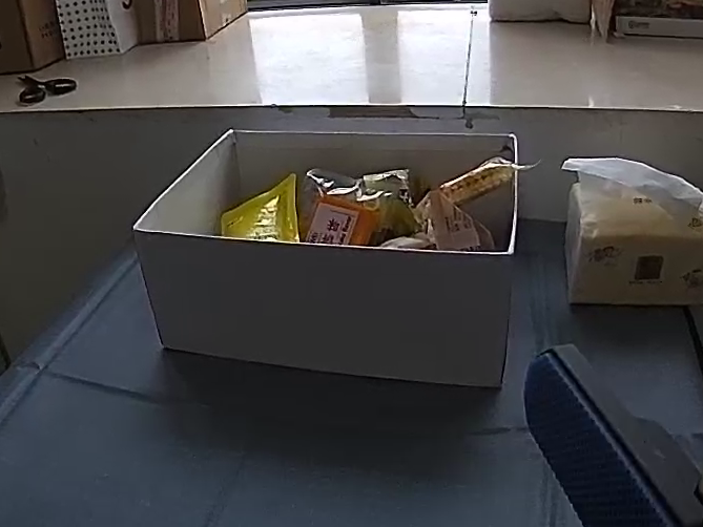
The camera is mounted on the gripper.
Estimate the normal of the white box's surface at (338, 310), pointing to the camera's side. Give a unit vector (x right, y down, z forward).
x=-0.22, y=0.56, z=-0.80
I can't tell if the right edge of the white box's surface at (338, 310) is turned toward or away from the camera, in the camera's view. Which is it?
toward
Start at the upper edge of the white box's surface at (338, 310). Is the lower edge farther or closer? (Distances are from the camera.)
farther
